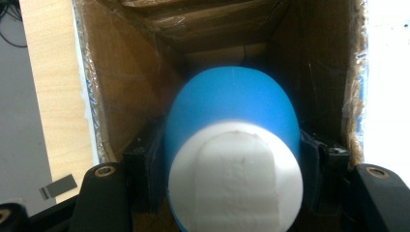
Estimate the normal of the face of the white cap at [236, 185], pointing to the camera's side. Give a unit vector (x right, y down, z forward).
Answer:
[-0.10, -0.15, -0.98]
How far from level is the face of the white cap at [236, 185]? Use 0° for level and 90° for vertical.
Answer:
14°
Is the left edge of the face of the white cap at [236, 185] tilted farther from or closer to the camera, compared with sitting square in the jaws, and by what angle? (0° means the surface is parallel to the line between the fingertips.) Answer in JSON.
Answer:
{"direction": "farther", "degrees": 6}
